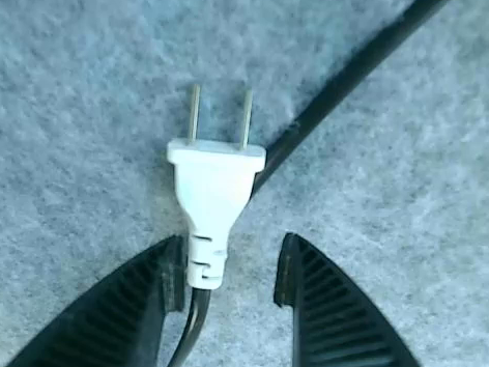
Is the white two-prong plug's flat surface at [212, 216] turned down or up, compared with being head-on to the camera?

down

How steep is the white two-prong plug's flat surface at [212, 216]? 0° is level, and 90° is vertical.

3 degrees

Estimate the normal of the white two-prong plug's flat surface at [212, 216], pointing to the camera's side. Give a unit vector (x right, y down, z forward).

(0.02, 0.43, -0.90)

